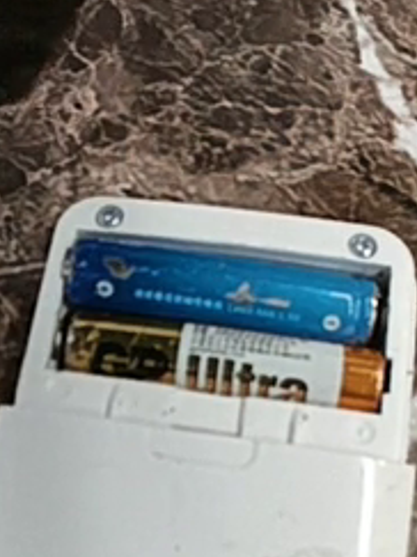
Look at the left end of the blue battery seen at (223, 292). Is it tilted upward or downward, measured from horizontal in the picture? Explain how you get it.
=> Ends: left (68, 270); right (377, 318)
Result: Upward.
